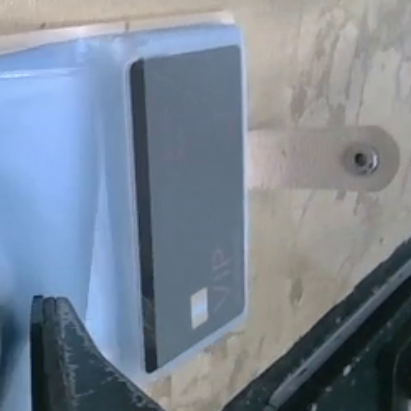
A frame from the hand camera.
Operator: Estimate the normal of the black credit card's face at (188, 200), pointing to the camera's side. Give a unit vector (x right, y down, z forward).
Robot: x=0.85, y=0.11, z=-0.51
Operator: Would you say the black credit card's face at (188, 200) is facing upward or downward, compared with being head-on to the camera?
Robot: Down.
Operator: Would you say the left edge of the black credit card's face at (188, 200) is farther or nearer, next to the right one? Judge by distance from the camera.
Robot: Nearer.
